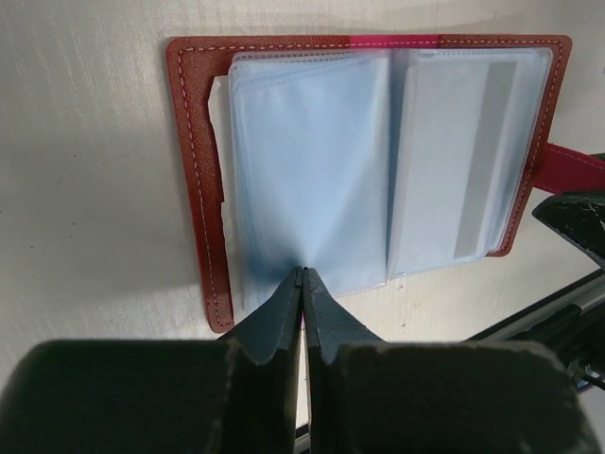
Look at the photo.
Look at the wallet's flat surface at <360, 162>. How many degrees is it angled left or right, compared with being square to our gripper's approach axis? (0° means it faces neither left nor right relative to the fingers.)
Right by 25°.
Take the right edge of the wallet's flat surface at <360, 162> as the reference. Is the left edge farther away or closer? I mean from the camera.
Closer.
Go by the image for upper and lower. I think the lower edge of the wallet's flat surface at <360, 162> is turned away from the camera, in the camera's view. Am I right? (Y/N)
Y
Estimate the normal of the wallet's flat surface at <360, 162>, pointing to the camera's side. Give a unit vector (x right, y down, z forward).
(0.37, 0.38, -0.84)
